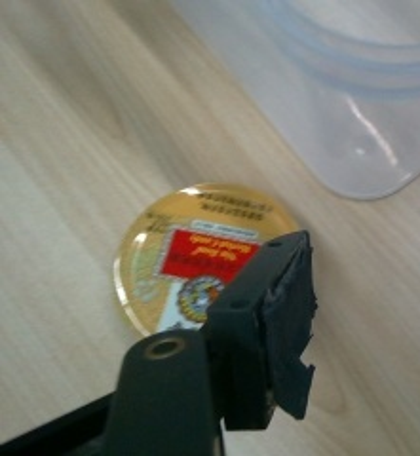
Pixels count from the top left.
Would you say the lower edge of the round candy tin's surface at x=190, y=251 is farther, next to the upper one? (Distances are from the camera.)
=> No.
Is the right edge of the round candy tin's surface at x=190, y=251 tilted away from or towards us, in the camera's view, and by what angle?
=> Towards by 20 deg.
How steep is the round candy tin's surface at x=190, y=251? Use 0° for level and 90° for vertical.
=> 1 deg.
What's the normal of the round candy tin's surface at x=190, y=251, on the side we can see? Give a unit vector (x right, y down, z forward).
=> [-0.29, -0.28, -0.91]
